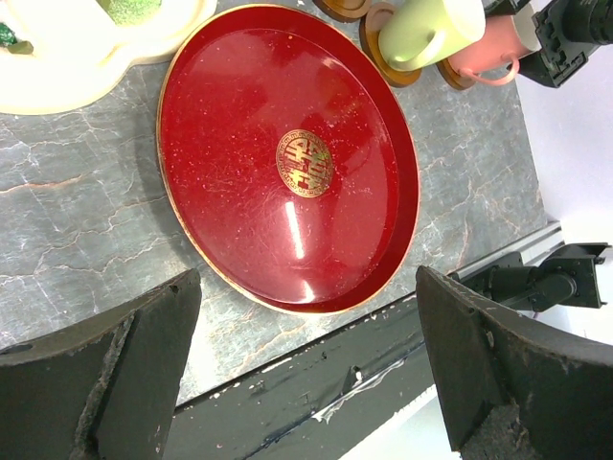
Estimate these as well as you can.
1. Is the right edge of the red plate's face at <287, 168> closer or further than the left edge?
Further.
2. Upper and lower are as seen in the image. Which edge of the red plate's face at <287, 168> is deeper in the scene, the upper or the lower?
Upper.
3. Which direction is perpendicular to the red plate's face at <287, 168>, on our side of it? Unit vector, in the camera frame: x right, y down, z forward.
(0.58, -0.12, -0.81)
